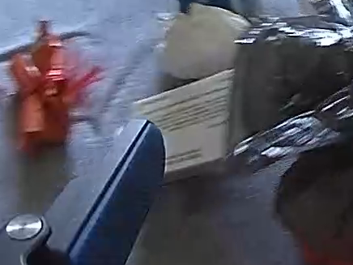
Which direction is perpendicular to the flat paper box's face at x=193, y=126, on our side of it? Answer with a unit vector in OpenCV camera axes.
[-0.54, -0.28, -0.79]

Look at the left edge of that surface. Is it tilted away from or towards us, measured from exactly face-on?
away

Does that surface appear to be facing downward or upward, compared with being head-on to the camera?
up

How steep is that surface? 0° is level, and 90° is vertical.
27°

